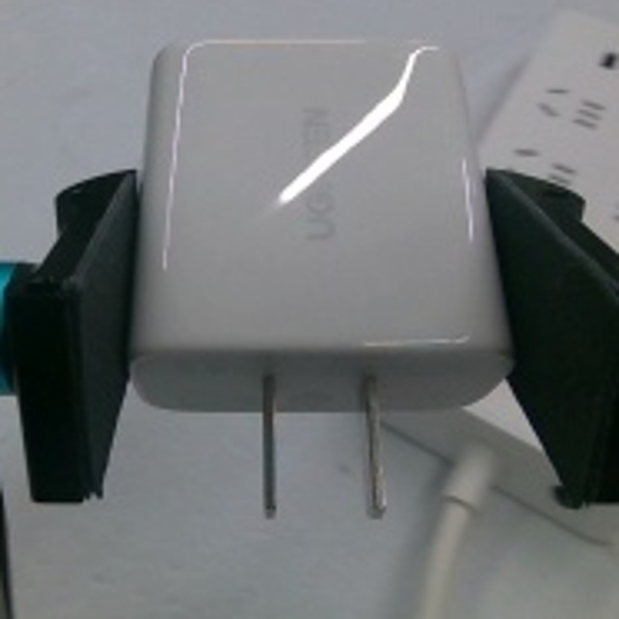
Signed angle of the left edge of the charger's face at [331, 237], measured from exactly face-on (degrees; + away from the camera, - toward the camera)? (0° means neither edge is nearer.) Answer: -7
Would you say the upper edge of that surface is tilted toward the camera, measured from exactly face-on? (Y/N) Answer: N
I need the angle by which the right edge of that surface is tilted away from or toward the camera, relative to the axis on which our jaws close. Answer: 0°
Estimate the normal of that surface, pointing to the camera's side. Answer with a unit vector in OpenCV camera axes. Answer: x=0.08, y=-0.39, z=-0.92
